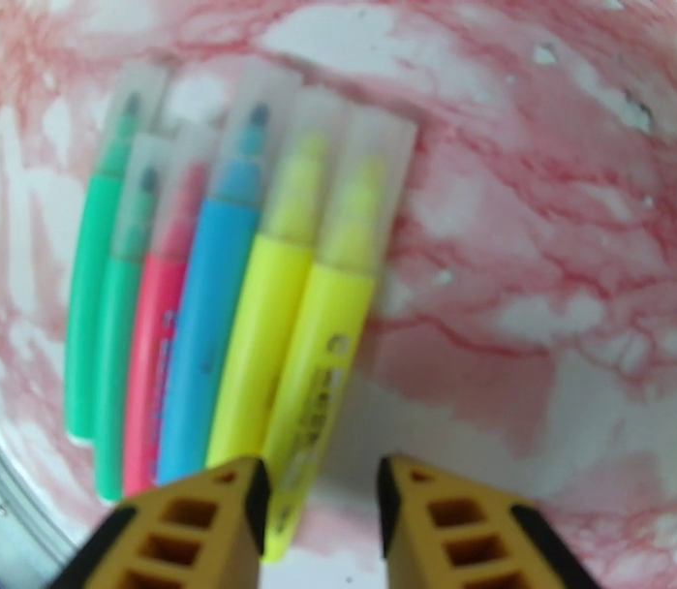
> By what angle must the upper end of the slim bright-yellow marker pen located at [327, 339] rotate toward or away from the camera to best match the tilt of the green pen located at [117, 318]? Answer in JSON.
{"turn": "toward", "degrees": 1}
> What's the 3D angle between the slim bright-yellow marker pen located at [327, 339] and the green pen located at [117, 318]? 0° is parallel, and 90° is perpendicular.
1°
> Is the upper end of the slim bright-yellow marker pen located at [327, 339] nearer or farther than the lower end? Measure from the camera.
nearer
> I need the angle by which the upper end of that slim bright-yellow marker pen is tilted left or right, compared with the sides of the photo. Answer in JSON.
{"direction": "right", "degrees": 15}
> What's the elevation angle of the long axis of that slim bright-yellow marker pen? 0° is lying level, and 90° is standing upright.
4°
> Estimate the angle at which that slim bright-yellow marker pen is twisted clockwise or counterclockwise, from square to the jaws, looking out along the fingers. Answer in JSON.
{"direction": "clockwise", "degrees": 16}
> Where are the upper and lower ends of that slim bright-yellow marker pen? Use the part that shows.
[385, 110] and [266, 561]
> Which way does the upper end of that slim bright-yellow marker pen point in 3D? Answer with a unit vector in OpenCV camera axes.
x=0.25, y=-0.96, z=-0.12
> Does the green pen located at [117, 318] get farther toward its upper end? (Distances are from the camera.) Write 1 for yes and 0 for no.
0
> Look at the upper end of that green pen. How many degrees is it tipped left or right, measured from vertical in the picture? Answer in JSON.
{"direction": "right", "degrees": 7}
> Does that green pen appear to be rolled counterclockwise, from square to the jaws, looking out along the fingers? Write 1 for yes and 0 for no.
0
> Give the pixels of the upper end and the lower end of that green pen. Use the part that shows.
[156, 136] and [109, 500]
